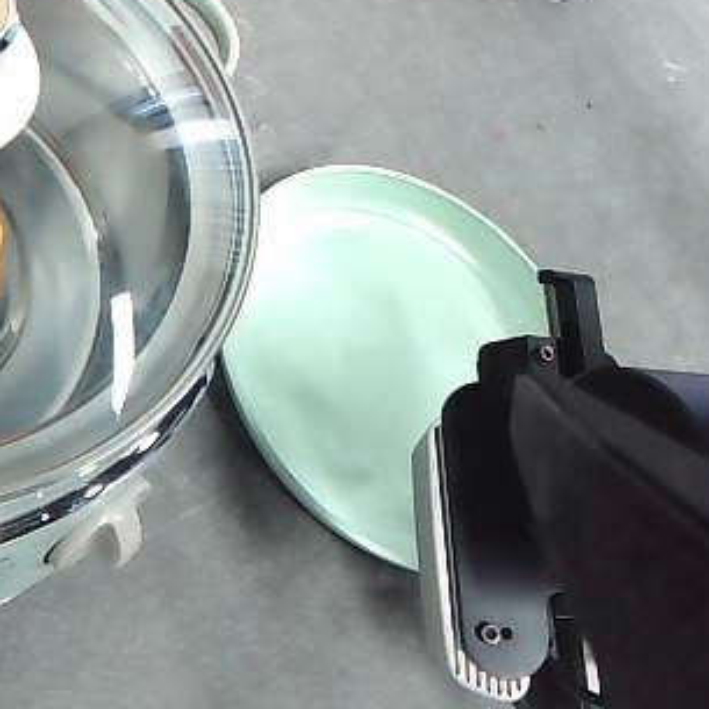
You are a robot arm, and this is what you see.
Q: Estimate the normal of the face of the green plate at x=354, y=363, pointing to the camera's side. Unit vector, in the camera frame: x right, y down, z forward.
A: (0.49, -0.42, -0.76)
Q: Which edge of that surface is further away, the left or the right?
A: Right
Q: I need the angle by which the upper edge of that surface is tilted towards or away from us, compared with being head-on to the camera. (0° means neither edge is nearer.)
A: 28° away
